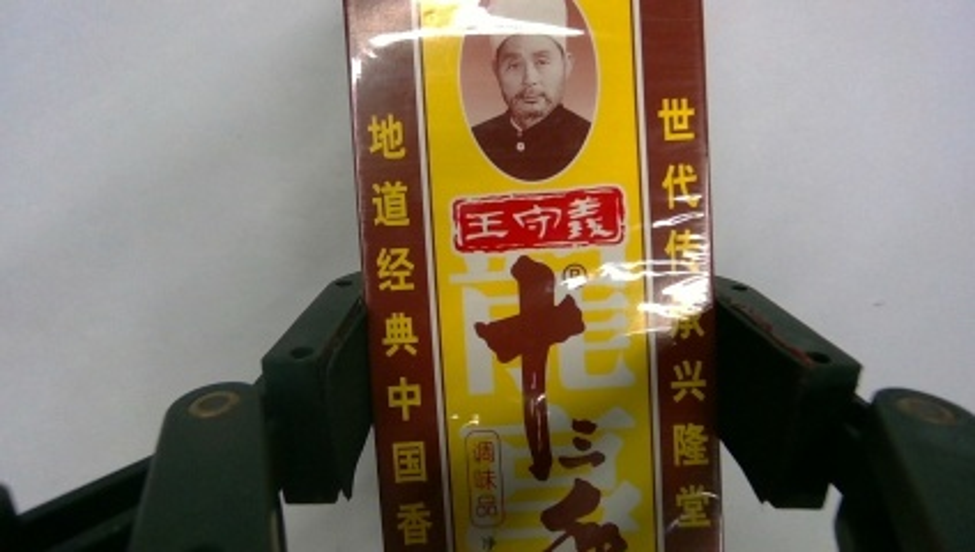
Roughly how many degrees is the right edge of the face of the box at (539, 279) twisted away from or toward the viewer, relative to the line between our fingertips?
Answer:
0°.
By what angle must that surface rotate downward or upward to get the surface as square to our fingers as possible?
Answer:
Turn it down by 15°.
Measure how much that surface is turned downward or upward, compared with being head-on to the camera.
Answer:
Down by 3°.
